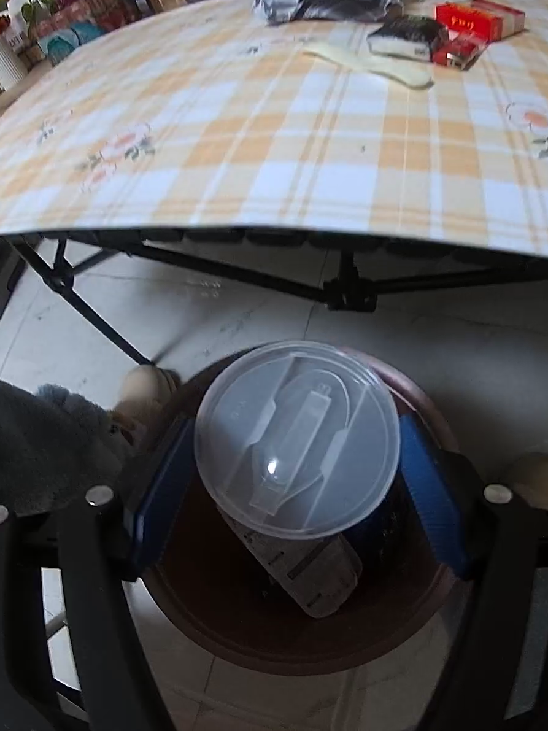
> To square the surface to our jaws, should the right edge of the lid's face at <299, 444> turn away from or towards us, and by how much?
turn it towards us by 2°
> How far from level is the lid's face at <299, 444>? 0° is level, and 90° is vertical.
13°
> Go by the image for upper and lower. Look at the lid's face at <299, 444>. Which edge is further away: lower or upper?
upper
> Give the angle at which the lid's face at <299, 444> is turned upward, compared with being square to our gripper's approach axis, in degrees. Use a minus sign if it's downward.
45
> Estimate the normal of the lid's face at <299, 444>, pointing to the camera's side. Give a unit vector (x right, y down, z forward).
(-0.02, -0.41, -0.91)
